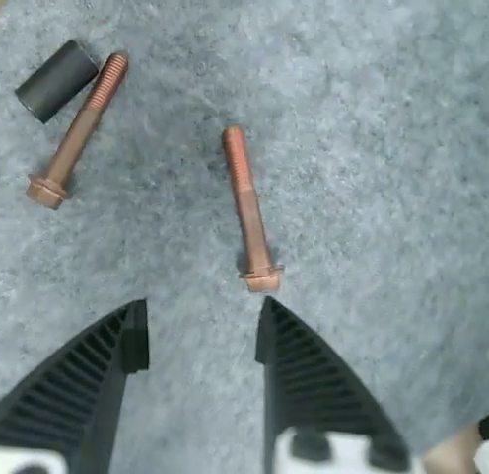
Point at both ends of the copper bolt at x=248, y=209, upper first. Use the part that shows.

x=231, y=126 and x=265, y=292

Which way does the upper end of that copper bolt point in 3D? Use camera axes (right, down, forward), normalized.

[-0.20, -0.98, 0.03]

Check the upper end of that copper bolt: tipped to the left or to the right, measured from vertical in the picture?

left

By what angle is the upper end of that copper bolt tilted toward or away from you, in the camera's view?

5 deg away

